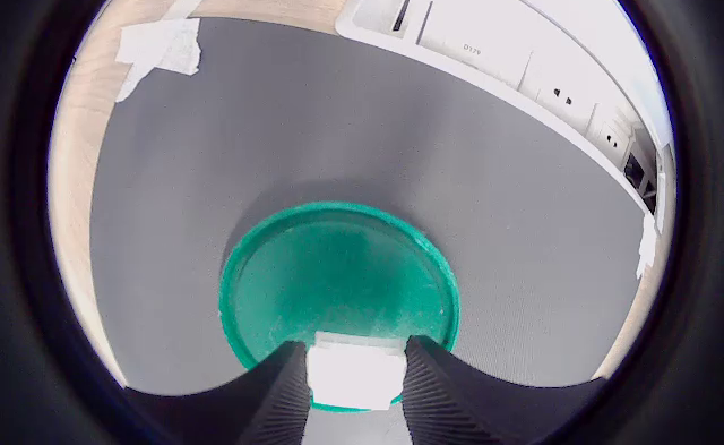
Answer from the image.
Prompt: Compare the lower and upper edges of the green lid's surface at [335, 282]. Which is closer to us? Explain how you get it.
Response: Normal (right, down, forward): (0.02, 0.07, -1.00)
Result: Upper

